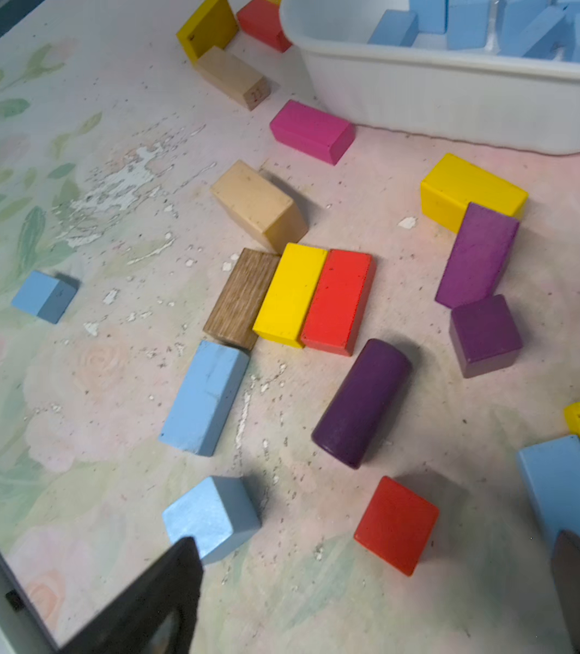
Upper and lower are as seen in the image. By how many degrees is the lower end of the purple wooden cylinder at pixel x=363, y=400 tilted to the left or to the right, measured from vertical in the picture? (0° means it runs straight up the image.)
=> 29° left.
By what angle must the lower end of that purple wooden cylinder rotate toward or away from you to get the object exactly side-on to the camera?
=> Turn it 4° away from me.
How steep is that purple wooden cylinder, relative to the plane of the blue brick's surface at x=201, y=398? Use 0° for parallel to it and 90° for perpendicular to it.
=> 1°.
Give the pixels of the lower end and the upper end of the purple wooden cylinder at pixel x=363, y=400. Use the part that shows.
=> x=332, y=456 and x=393, y=346
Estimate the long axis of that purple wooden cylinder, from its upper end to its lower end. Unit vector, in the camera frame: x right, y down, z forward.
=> (-0.54, 0.83, -0.12)
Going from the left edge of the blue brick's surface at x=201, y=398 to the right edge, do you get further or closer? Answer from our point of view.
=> Closer.
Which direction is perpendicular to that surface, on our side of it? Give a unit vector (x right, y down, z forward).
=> (-0.34, -0.37, -0.87)
